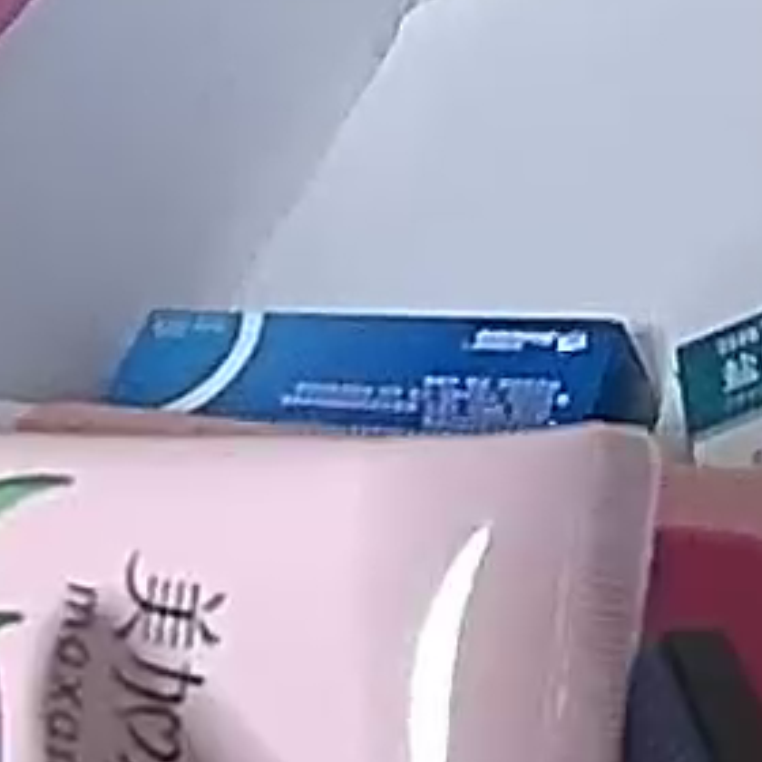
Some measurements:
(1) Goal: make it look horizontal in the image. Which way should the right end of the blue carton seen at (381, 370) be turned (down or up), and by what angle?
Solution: Turn it up by 1°.
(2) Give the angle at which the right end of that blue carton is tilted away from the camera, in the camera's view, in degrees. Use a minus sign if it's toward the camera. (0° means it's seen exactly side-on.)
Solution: -31
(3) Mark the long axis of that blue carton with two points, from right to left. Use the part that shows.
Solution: (660, 376) and (102, 363)
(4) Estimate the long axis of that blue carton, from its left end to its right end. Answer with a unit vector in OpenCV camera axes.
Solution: (0.86, 0.02, -0.51)
